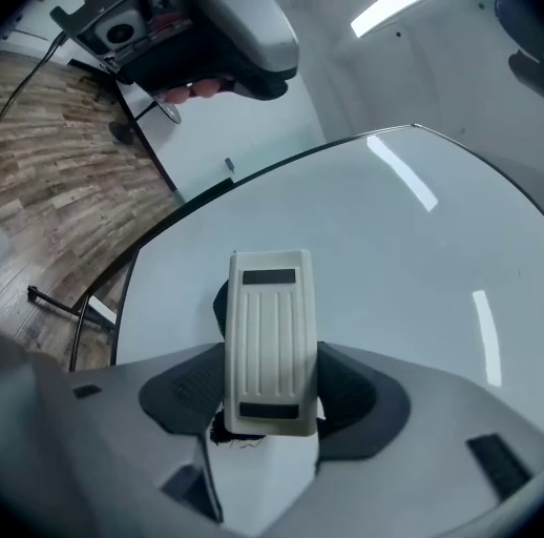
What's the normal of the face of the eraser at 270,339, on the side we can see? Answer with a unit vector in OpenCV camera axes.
[-0.06, -0.38, -0.92]

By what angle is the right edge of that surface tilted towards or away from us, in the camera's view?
4 deg towards us

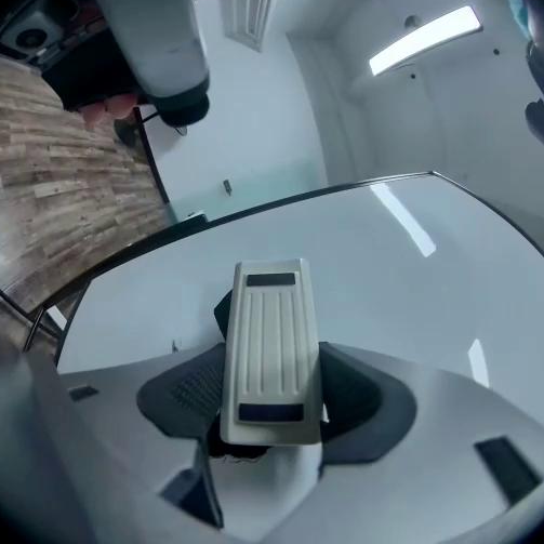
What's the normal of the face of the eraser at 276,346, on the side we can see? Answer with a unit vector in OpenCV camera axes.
[-0.06, -0.50, -0.86]

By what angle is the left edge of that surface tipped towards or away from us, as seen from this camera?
2 deg away from us

